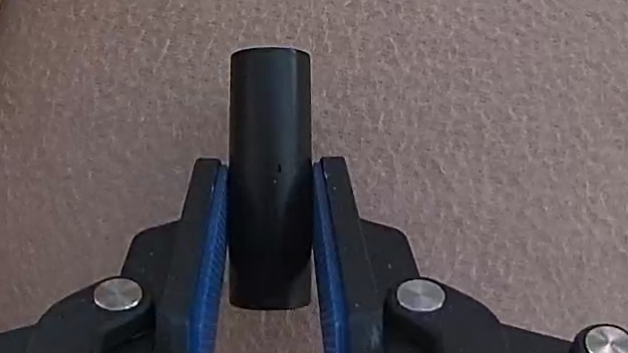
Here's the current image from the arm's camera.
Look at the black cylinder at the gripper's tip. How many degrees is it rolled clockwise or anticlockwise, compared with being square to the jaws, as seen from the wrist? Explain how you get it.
Ends: upper <265, 47>; lower <271, 309>
Axis, lower to upper (right, down, forward): (-0.03, -1.00, -0.01)
Fingers: (-0.07, -0.49, 0.87)
Result: 2° anticlockwise

